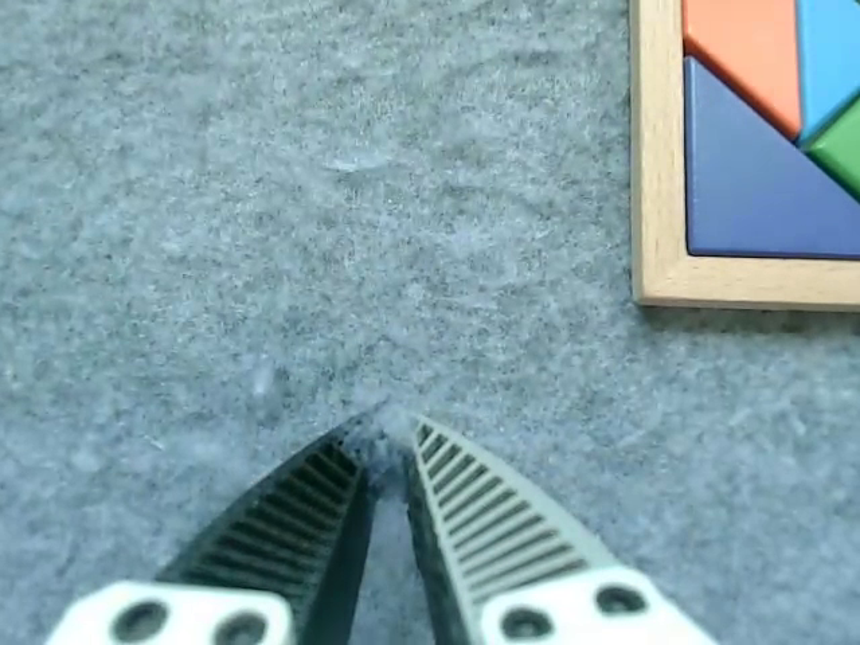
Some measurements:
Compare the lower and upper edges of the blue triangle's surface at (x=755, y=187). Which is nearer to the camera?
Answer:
The lower edge
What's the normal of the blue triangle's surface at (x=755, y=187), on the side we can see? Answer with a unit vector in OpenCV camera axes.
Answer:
x=-0.07, y=-0.19, z=-0.98
